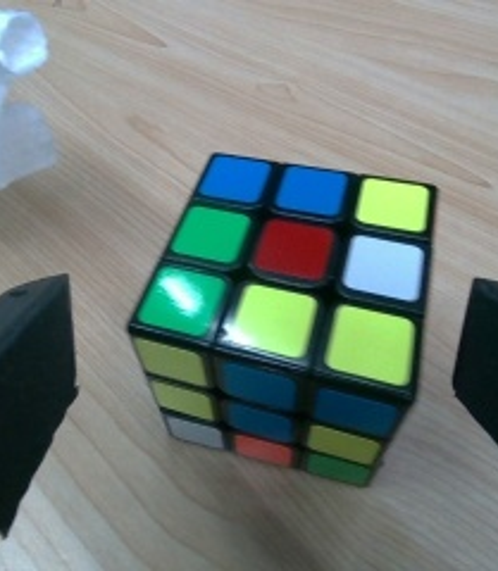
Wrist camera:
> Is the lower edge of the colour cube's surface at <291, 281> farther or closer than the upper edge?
closer
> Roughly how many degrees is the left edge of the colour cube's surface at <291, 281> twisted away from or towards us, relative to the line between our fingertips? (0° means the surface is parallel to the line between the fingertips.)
6° away
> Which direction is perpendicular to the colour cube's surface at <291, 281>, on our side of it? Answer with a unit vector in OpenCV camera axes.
(-0.04, -0.57, -0.82)
